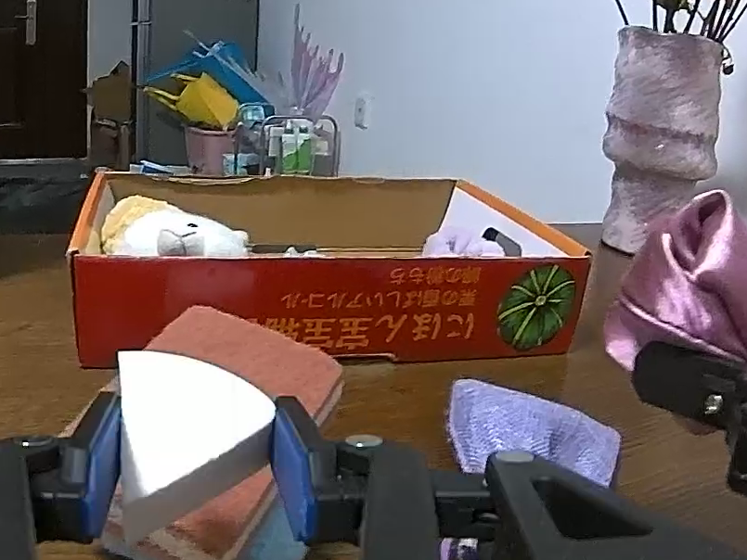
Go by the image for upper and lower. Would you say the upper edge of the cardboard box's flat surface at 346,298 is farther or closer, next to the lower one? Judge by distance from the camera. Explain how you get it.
Normal (right, down, forward): (0.29, 0.40, -0.87)
Result: closer
